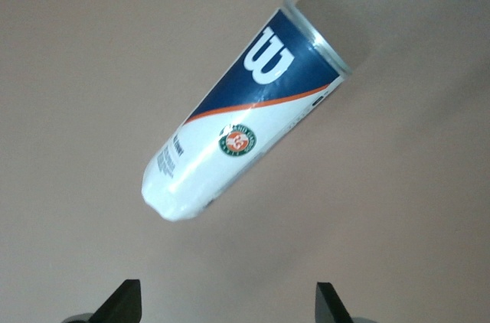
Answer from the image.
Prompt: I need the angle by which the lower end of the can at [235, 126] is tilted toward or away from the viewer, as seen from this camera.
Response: 24° away

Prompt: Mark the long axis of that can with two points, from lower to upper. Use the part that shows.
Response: [153, 209] and [325, 37]

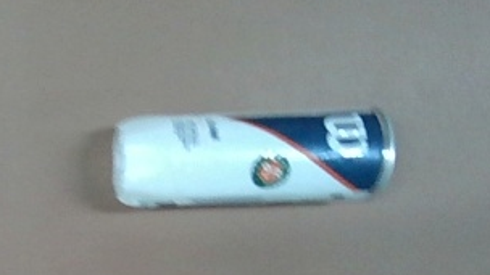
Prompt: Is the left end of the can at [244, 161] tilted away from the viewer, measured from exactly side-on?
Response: no

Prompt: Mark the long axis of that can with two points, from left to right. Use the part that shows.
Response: [113, 162] and [394, 160]

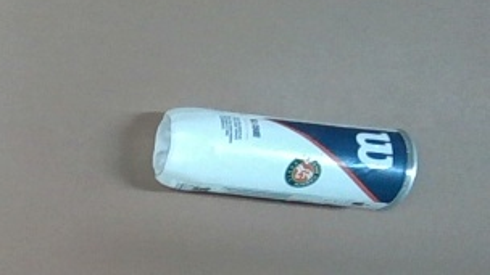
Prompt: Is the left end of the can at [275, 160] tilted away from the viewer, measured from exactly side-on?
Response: no

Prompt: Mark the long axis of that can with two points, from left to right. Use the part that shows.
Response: [155, 144] and [414, 179]

